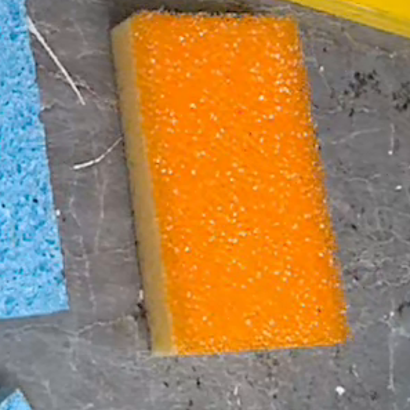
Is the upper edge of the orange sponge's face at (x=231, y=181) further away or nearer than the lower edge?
further away
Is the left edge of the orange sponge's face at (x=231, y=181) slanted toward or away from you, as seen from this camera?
toward
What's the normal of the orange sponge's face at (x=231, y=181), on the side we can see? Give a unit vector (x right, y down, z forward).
(0.56, -0.17, -0.81)
